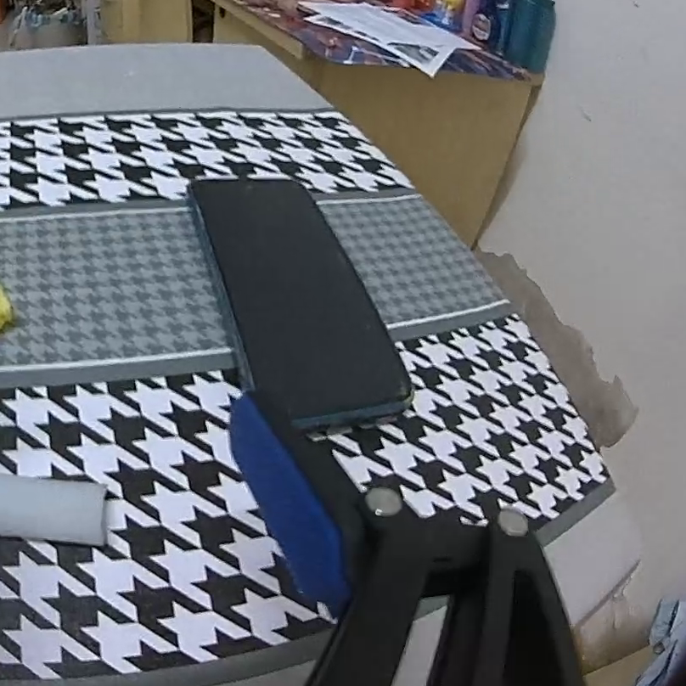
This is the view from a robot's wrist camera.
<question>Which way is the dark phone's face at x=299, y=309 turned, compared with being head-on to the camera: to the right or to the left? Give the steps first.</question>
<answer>Normal (right, down, forward): [0.33, -0.63, -0.70]
Result: to the right</answer>
